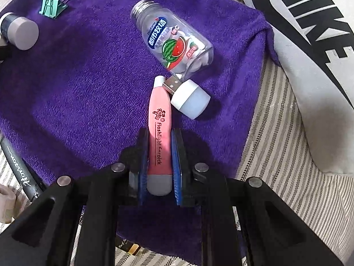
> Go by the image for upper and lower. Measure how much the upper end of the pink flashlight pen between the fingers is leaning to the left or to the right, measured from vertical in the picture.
0 degrees.
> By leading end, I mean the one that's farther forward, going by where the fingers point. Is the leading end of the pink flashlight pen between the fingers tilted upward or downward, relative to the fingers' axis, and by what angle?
45 degrees up.
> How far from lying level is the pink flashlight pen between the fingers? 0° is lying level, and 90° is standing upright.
6 degrees.
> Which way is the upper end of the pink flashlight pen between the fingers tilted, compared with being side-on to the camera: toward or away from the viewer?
Away.
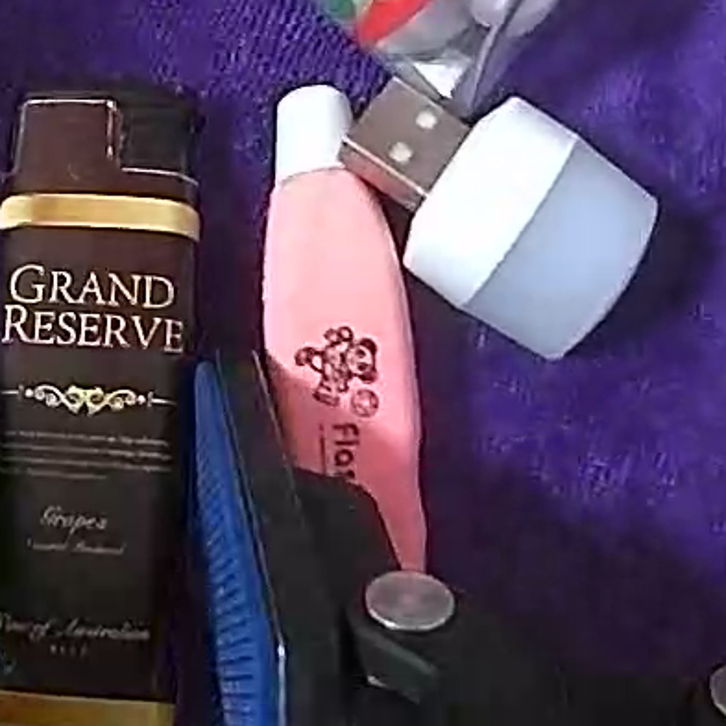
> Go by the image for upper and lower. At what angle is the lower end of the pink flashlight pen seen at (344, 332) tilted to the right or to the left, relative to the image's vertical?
11 degrees right.
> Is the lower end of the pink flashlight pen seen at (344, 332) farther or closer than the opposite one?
Closer.
